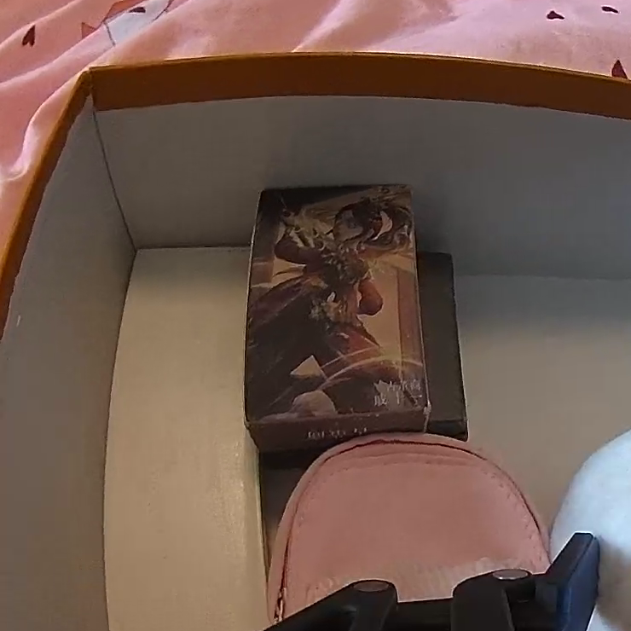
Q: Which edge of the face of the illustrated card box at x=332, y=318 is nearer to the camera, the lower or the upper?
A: The lower edge
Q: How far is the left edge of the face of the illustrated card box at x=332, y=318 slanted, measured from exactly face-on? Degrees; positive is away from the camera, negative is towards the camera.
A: 2
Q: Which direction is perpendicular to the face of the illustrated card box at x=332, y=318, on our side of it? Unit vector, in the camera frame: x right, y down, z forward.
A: x=-0.06, y=-0.52, z=-0.85
